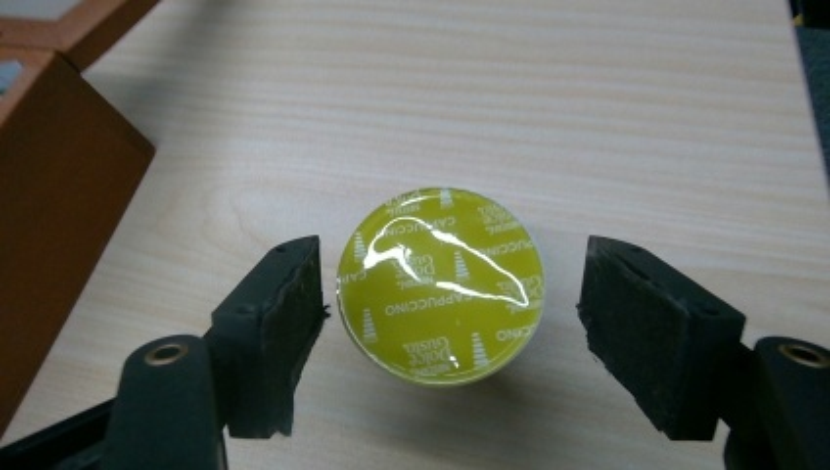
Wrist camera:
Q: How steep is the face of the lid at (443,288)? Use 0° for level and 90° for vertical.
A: 5 deg
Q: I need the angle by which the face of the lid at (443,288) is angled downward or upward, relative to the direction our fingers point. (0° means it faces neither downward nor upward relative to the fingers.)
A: Up by 39 deg
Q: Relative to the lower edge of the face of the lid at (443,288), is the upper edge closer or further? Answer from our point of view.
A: Further
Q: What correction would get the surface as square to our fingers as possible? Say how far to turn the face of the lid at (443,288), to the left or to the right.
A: Turn it right by 5 deg
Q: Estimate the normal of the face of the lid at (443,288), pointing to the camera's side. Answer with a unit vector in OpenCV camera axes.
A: [-0.05, -0.35, -0.93]
